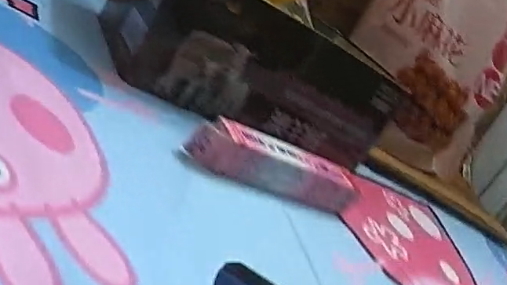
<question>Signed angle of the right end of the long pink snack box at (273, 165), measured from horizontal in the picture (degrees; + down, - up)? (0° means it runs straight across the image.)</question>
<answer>21</answer>
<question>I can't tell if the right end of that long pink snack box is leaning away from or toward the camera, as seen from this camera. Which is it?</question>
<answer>away</answer>
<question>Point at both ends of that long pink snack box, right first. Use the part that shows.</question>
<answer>(356, 197) and (189, 134)</answer>
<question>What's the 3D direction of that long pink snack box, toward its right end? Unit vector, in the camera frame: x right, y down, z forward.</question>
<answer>x=0.74, y=0.29, z=0.61</answer>
